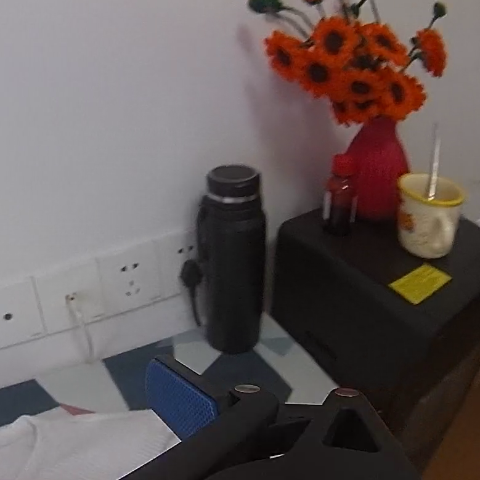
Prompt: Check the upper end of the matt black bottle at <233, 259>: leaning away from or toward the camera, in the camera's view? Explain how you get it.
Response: Ends: upper <229, 164>; lower <230, 353>
Axis, lower to upper (right, down, forward): x=-0.01, y=-0.90, z=-0.45
Result: Toward

